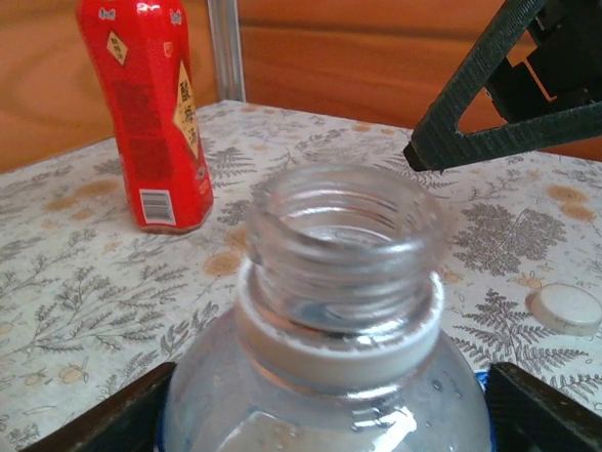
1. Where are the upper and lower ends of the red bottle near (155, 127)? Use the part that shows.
(127, 0) and (180, 233)
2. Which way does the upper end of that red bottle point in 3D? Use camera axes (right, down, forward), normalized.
x=-0.03, y=-0.86, z=-0.52
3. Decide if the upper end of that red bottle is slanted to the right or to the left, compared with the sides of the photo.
left
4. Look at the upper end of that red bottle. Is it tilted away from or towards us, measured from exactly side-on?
towards
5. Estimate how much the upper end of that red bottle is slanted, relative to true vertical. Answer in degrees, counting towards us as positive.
0
